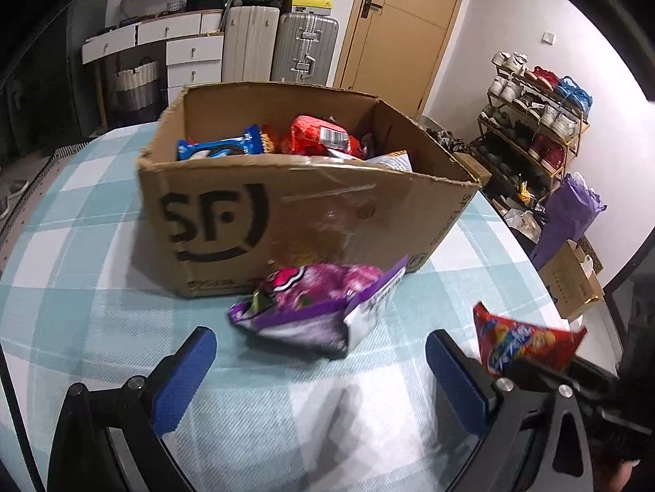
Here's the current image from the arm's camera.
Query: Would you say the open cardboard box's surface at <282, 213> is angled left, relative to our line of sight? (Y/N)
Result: N
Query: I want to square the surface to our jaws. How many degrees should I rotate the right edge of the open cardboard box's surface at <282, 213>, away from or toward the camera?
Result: Turn it toward the camera by 13°.
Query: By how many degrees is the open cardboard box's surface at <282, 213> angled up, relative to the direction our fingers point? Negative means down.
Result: -36
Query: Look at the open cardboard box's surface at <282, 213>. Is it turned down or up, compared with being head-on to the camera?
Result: Down.
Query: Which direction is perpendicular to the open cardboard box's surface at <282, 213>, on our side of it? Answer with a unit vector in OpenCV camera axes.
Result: x=0.25, y=0.73, z=-0.63
